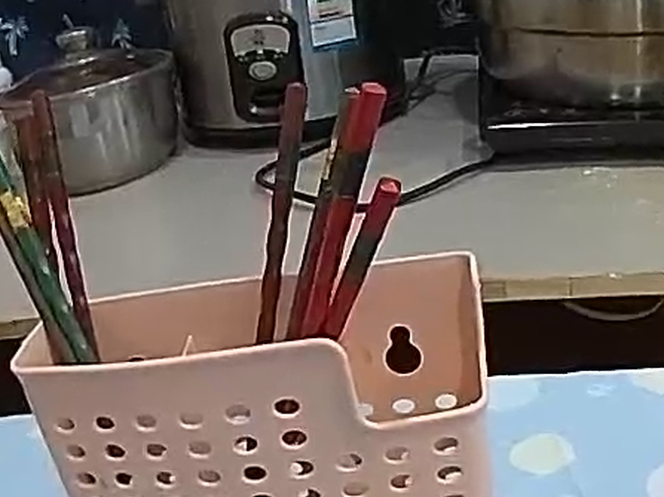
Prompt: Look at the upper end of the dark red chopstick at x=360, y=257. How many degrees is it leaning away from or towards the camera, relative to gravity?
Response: 21 deg towards the camera

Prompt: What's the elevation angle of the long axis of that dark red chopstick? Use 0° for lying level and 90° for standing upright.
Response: 59 deg

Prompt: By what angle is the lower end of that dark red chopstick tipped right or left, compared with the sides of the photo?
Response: 22 deg left

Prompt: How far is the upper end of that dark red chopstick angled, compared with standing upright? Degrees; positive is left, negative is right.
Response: -25

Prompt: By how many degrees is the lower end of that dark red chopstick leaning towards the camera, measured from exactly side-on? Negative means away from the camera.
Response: -40

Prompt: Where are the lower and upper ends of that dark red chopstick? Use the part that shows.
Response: x=328, y=337 and x=393, y=177

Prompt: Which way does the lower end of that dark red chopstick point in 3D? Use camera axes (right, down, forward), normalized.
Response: [-0.26, 0.72, 0.65]

